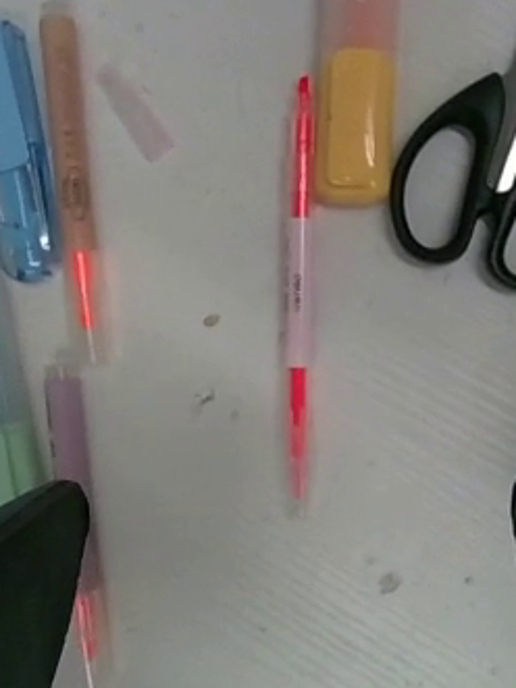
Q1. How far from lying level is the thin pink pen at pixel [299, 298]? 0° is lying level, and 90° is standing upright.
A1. 1°.

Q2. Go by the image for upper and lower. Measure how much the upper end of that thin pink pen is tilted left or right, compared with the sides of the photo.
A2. Right by 1°.

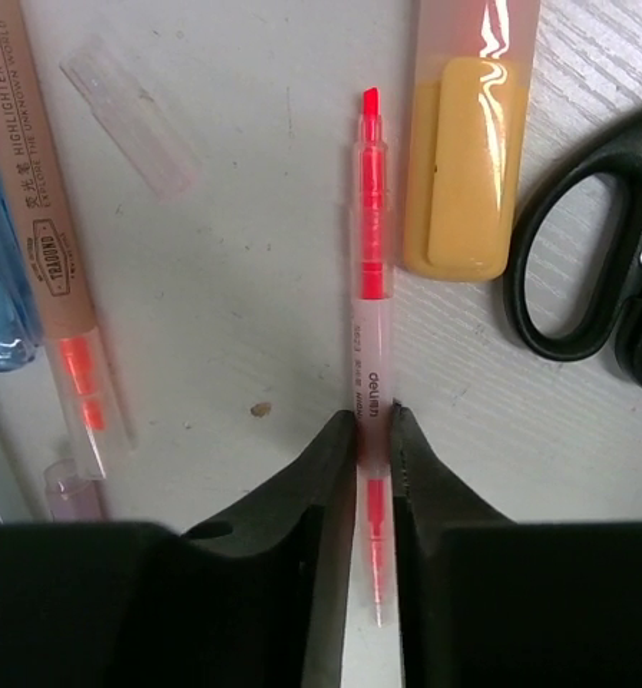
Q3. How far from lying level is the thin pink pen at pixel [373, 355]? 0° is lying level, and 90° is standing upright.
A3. 0°.

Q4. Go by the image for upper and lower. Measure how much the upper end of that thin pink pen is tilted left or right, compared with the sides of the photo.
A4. Left by 1°.

